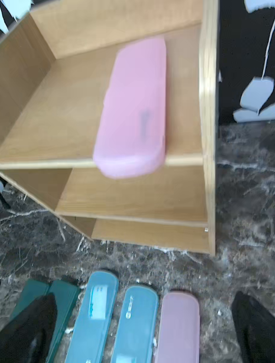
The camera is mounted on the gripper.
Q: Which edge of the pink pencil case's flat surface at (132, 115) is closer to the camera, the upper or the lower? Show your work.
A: Normal (right, down, forward): (-0.30, -0.55, -0.78)
Result: the lower edge
